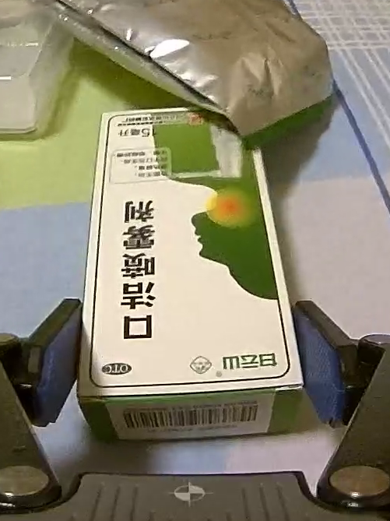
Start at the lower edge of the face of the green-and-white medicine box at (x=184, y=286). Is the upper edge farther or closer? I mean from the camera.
farther

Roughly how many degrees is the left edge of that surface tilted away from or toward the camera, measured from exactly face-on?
away from the camera by 2 degrees

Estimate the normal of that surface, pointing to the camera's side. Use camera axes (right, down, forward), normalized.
(-0.02, -0.62, -0.78)

